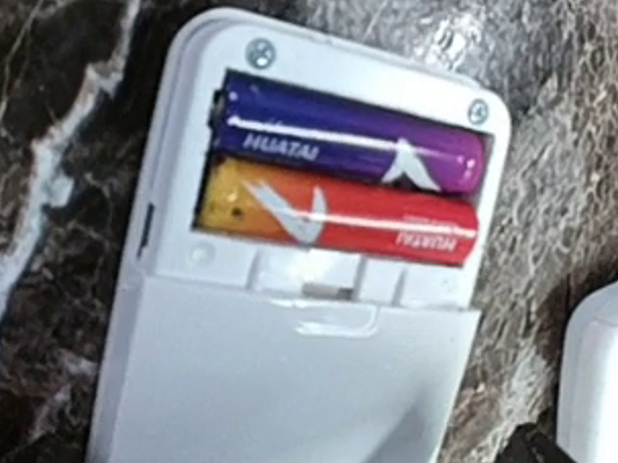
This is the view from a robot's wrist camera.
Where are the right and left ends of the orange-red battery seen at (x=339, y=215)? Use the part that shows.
(x=476, y=237) and (x=202, y=189)
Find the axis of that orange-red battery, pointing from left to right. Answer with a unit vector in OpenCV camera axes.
[0.89, 0.15, 0.42]
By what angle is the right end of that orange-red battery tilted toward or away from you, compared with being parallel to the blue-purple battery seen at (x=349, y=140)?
0°
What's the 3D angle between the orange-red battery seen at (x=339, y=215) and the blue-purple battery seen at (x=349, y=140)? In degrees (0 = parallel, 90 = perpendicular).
0°
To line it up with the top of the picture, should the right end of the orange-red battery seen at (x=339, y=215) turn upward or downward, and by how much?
turn it 10° upward
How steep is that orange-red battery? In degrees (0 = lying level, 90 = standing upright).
2°
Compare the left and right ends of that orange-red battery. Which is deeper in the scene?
the right end
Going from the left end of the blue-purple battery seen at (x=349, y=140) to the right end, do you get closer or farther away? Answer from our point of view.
farther away
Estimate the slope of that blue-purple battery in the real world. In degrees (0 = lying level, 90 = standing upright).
1°
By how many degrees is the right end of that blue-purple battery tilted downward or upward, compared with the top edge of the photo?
13° downward
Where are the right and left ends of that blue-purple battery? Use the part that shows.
(x=484, y=170) and (x=215, y=108)
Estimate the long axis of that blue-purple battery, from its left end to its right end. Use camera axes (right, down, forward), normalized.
[0.89, 0.15, 0.43]
